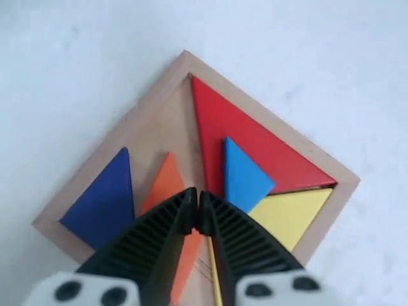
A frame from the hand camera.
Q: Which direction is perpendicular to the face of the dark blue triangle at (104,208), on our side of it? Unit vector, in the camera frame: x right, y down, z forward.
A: x=0.03, y=-0.19, z=-0.98
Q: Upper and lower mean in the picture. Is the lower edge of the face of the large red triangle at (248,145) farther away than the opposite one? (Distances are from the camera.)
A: No
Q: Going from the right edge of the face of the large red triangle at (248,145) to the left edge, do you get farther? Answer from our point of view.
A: No
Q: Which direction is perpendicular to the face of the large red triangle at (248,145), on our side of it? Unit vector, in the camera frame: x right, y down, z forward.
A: x=0.07, y=-0.16, z=-0.98
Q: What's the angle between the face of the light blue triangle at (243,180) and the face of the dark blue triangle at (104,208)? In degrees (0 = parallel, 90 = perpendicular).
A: 7 deg
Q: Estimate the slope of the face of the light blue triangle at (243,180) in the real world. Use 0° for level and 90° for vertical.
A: 4 deg
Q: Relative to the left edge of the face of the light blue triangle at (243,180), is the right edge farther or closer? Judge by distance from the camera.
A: Farther
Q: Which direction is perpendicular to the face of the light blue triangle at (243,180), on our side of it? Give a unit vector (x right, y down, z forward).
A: x=0.14, y=-0.18, z=-0.97
